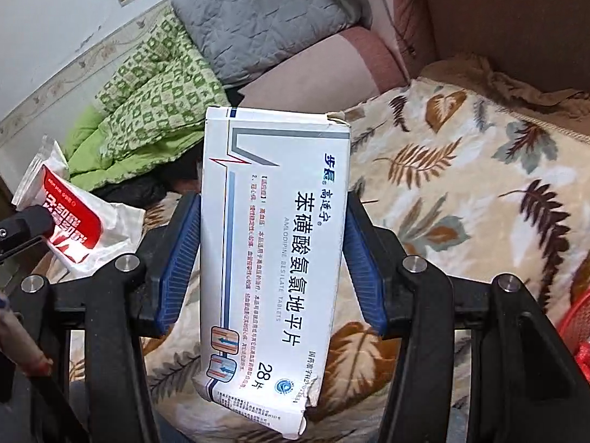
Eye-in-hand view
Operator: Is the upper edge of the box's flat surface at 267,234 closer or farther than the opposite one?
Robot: closer
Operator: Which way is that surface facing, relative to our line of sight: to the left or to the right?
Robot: left
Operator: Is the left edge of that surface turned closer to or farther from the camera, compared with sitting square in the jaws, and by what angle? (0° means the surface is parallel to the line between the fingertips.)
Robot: farther by 13°
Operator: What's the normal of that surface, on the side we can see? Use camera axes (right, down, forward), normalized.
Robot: (-0.13, 0.15, -0.98)
